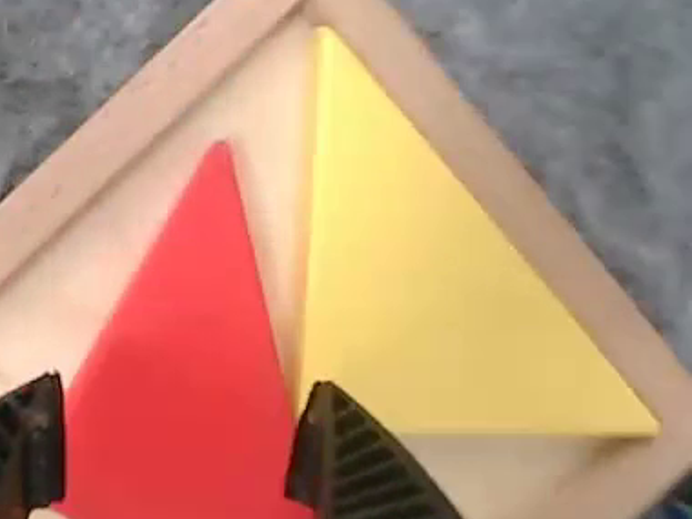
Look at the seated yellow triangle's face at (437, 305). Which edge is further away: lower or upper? Lower.
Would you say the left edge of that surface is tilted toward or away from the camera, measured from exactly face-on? Toward.
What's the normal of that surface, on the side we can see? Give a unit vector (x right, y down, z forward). (0.33, 0.12, -0.94)
